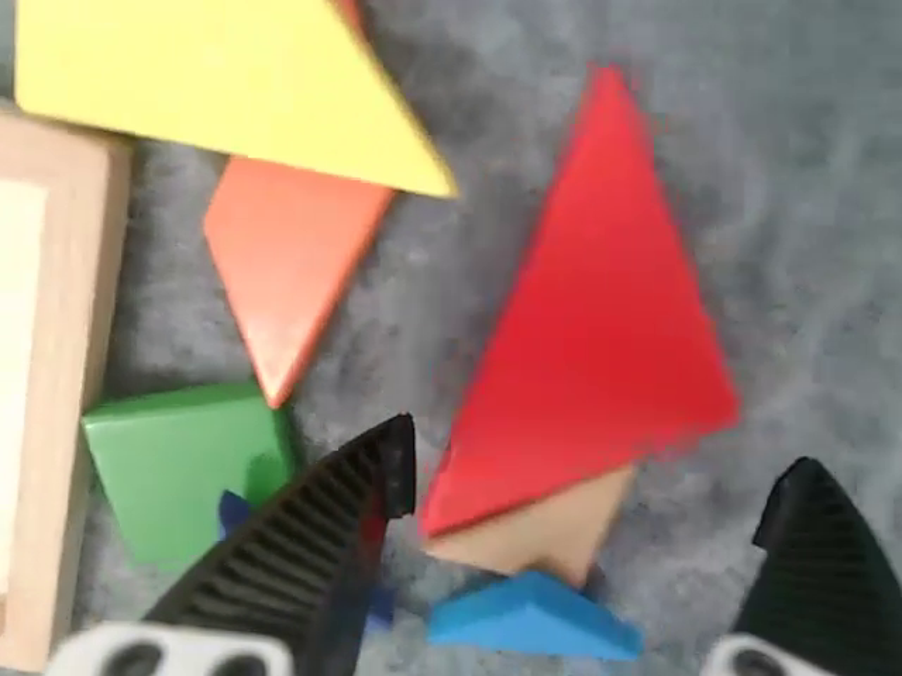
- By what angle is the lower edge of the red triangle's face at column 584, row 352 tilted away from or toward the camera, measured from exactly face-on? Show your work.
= Normal (right, down, forward): [-0.04, 0.34, -0.94]
Result: 21 degrees away
